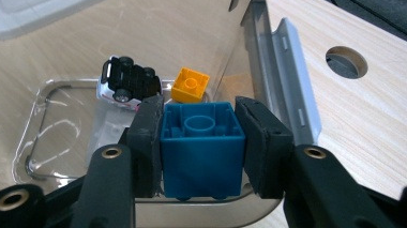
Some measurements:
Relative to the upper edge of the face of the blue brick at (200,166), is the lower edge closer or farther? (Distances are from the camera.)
farther

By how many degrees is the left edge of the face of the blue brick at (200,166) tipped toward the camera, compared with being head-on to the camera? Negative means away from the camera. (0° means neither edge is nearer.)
6

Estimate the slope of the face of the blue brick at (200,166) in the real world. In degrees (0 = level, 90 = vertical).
43 degrees

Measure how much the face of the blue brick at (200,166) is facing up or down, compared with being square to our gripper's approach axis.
up by 2 degrees

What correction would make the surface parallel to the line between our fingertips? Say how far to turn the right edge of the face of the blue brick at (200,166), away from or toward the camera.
0 degrees

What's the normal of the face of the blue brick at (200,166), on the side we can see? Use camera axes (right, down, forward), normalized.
x=0.10, y=0.33, z=-0.94

